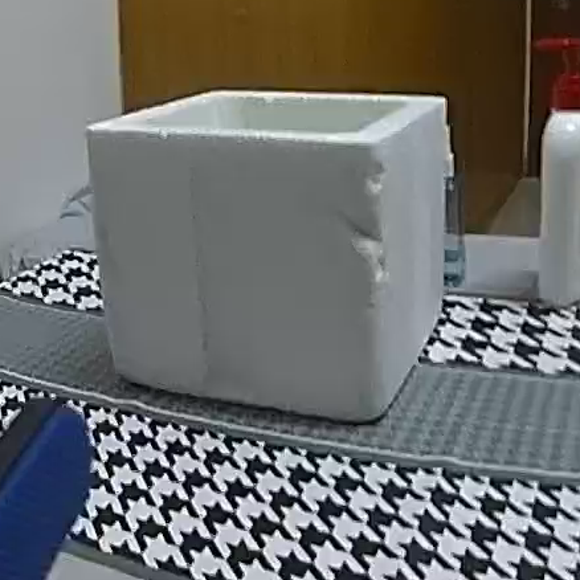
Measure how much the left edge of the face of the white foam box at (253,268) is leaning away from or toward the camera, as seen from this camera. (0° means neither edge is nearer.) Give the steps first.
Normal (right, down, forward): x=-0.36, y=0.35, z=-0.86
Result: away by 25 deg
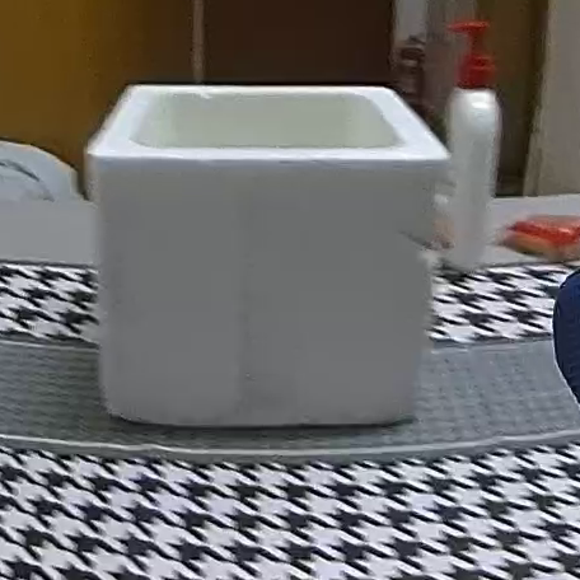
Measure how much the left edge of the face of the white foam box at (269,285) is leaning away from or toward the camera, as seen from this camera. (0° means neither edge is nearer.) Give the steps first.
Normal (right, down, forward): x=0.07, y=0.45, z=-0.89
Result: toward by 3 deg
